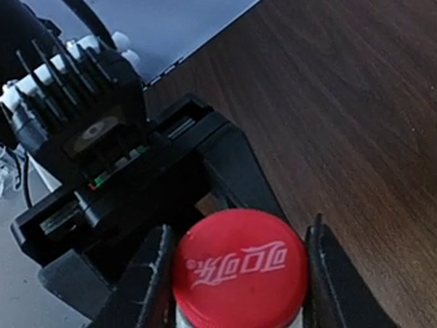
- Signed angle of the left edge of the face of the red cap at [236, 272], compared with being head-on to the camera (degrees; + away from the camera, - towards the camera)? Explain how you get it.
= Normal (right, down, forward): [-0.09, -0.43, -0.90]
Result: 4
